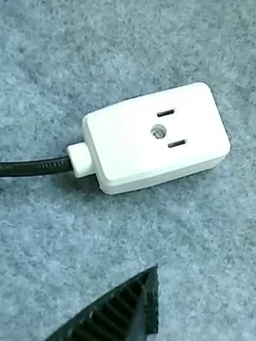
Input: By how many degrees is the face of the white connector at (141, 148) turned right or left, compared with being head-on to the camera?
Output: right by 5 degrees
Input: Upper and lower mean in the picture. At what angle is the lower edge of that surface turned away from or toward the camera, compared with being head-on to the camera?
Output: toward the camera by 20 degrees
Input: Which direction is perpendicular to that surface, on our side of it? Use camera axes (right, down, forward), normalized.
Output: x=0.05, y=-0.30, z=-0.95
